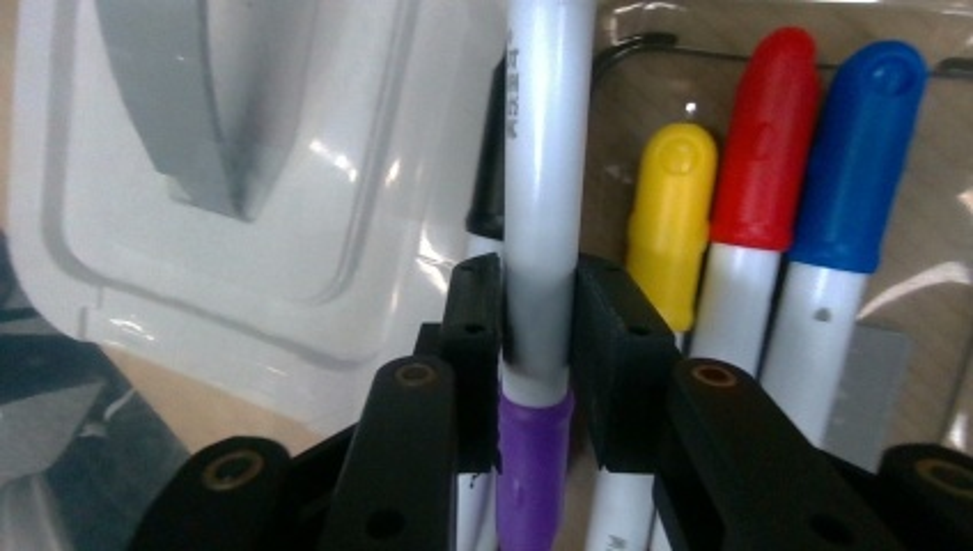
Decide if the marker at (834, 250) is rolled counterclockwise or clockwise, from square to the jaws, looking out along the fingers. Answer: CW
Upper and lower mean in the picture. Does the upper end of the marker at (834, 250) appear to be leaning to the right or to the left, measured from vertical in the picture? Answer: right
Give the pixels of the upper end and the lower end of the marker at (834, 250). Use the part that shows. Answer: (891, 41) and (785, 434)
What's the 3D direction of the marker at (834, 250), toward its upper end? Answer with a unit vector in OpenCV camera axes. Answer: (0.15, -0.98, -0.16)
